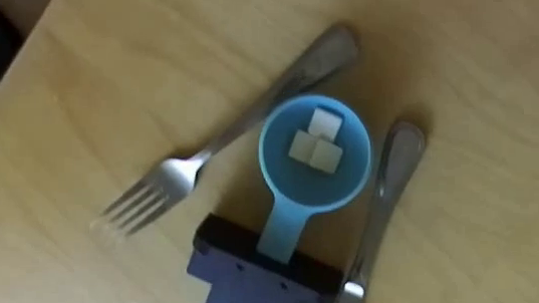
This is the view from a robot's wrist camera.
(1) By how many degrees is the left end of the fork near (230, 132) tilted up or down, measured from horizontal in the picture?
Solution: Down by 39°
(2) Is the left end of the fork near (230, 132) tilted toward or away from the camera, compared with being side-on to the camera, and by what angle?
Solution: Away from the camera by 14°
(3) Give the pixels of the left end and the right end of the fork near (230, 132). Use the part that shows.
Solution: (105, 233) and (352, 33)
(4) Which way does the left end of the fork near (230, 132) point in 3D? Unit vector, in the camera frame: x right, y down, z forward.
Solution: x=-0.76, y=0.61, z=0.21
